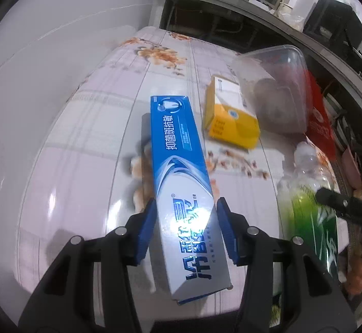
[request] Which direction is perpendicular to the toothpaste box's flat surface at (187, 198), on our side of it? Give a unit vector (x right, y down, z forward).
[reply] (0.11, -0.49, -0.87)
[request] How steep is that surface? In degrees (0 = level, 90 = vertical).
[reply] 10 deg
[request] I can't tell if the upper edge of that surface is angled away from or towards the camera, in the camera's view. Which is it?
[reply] Away from the camera
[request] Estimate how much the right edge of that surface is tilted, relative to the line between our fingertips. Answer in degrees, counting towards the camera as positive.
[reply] -7
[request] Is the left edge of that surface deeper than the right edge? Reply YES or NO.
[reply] NO
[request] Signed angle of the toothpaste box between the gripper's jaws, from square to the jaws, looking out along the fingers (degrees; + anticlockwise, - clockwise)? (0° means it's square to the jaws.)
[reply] 14
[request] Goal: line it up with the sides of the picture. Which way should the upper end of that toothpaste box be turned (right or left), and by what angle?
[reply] Turn it 10 deg right
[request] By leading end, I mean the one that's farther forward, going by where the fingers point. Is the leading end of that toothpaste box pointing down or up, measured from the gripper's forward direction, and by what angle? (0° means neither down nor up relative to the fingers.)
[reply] 45 deg up
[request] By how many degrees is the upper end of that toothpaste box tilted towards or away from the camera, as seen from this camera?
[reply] 27 deg away from the camera
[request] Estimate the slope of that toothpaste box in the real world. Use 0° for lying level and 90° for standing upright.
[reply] 1 deg
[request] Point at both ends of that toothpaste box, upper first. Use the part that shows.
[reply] (167, 93) and (204, 301)
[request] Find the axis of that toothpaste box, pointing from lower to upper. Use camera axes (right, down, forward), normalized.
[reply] (-0.16, -0.87, 0.47)
